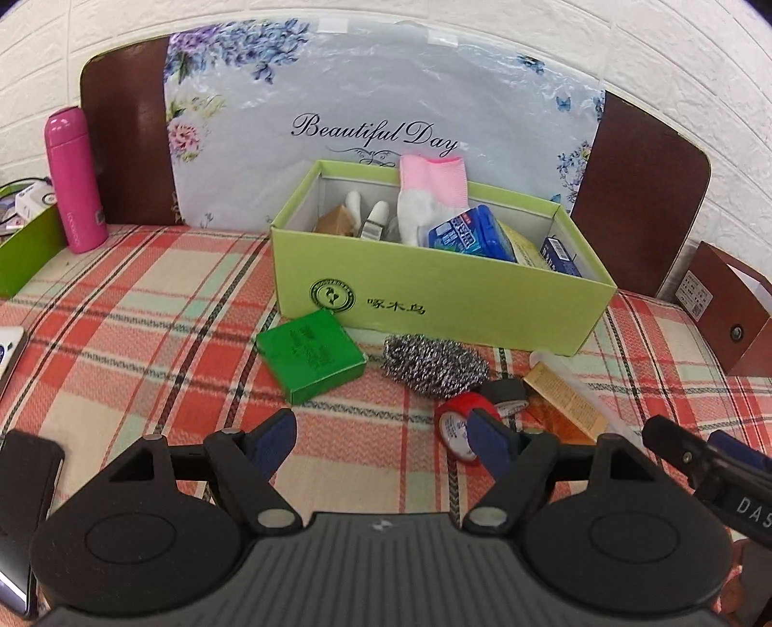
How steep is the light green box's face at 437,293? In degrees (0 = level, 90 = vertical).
89°
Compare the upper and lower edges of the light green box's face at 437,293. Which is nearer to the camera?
upper
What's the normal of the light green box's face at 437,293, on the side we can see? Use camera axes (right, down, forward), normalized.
[-0.07, 0.69, -0.72]
